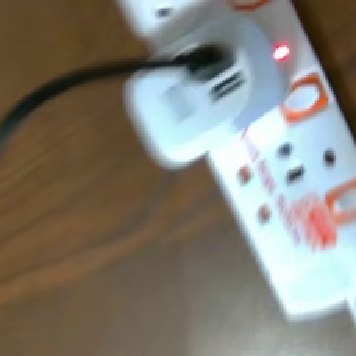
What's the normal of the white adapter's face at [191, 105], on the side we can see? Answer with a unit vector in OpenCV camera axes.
(-0.28, 0.21, -0.94)

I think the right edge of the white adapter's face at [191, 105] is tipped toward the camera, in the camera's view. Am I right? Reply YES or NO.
YES

